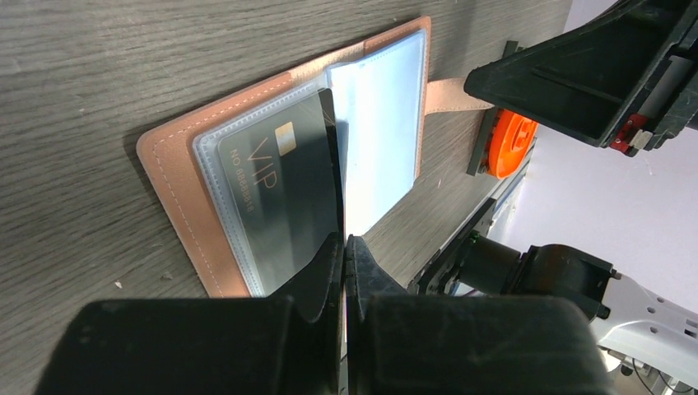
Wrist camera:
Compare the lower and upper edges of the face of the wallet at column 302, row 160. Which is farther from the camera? Lower
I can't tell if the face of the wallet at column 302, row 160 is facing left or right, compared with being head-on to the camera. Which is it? Right
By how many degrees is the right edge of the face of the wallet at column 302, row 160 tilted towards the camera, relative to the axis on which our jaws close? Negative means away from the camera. -50
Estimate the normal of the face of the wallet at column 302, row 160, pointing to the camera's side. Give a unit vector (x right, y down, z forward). [0.77, 0.33, -0.54]
